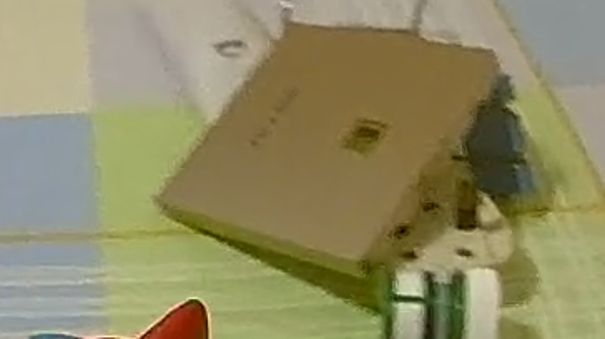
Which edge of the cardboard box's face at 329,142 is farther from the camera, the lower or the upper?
Upper
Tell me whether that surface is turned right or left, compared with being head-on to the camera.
Left
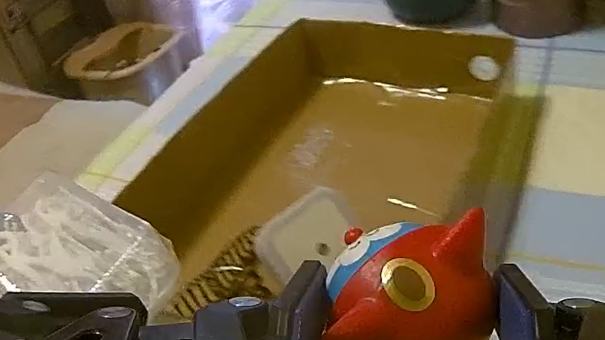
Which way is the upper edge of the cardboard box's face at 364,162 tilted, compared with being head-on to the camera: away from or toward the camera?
Away
